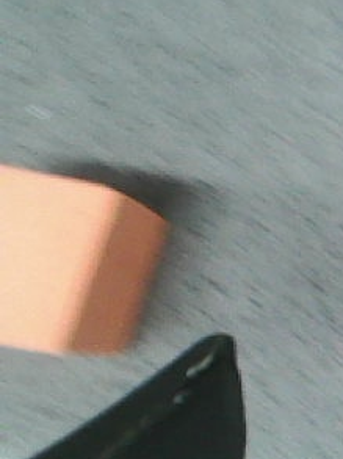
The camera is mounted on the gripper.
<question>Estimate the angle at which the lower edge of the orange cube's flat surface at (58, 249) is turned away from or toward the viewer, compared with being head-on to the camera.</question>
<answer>11 deg toward the viewer</answer>
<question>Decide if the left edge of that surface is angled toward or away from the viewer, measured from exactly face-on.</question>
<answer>Away from the viewer</answer>
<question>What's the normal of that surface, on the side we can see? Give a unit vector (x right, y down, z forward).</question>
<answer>[-0.22, -0.20, -0.95]</answer>
